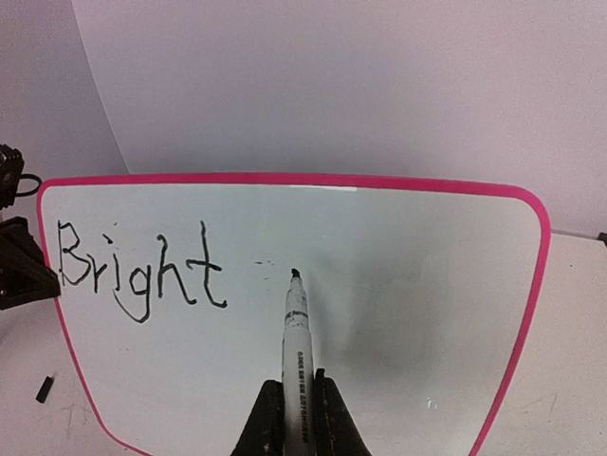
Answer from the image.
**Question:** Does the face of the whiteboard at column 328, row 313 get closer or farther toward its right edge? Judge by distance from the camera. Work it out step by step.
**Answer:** Normal (right, down, forward): [-0.21, 0.23, -0.95]
Result: closer

